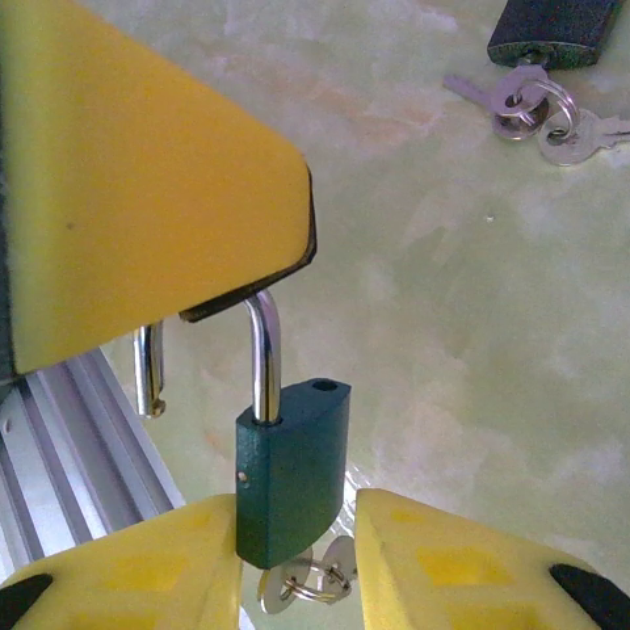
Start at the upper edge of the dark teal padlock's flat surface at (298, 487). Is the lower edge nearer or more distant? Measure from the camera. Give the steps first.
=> Normal (right, down, forward): x=0.71, y=0.17, z=-0.68
Result: more distant
